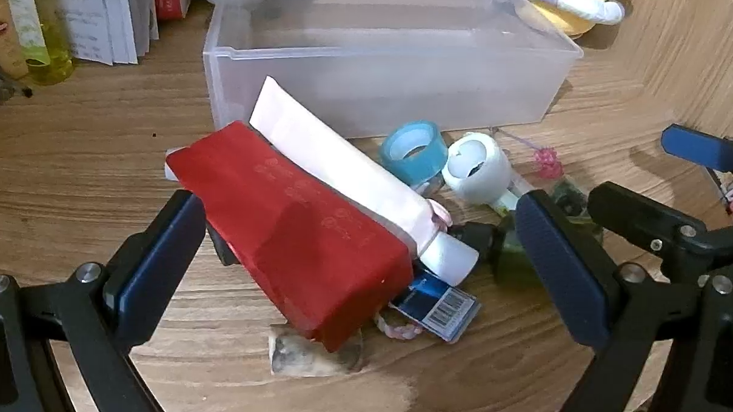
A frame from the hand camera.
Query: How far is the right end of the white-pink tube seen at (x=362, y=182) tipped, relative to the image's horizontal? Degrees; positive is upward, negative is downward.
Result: -37
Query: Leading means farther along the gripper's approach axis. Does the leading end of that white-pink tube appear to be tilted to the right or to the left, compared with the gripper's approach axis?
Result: Left.
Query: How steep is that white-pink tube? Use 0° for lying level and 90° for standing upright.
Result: 7°.
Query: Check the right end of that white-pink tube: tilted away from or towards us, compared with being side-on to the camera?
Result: Towards.
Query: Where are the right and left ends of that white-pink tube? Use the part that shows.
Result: (x=476, y=264) and (x=252, y=94)
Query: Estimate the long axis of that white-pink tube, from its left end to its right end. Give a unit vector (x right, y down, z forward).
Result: (0.78, 0.61, -0.13)
